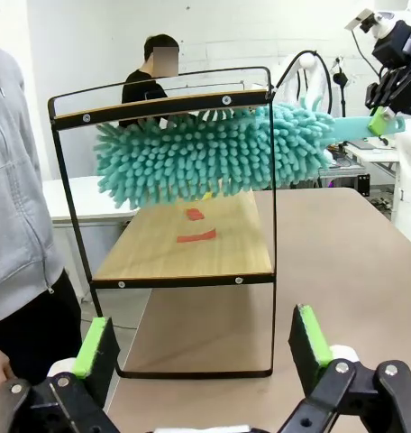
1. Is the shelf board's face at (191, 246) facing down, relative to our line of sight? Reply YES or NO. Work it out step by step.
Normal (right, down, forward): x=-0.10, y=-0.93, z=-0.37
Result: NO
